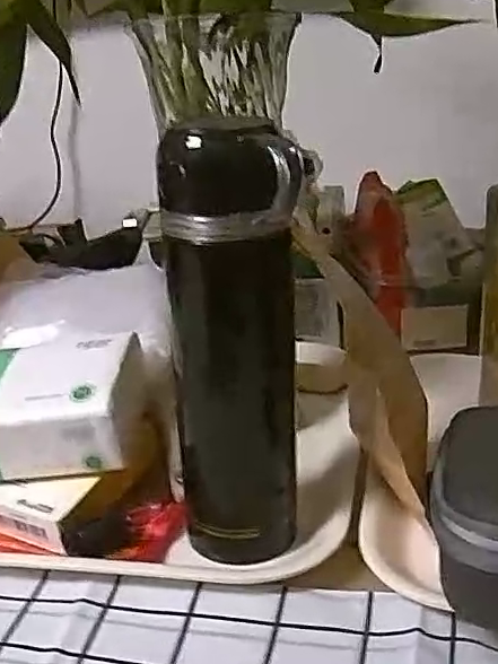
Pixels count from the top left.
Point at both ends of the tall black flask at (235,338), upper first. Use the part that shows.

(228,117) and (240,563)

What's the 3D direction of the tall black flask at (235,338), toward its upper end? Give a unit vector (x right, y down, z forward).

x=-0.01, y=-0.92, z=-0.40

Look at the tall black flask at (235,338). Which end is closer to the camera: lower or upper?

upper

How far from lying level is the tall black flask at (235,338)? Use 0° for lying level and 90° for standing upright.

87 deg

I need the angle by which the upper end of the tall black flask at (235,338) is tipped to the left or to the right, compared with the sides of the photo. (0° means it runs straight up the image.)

left by 1 deg

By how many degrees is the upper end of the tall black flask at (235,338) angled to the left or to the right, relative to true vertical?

right by 3 deg

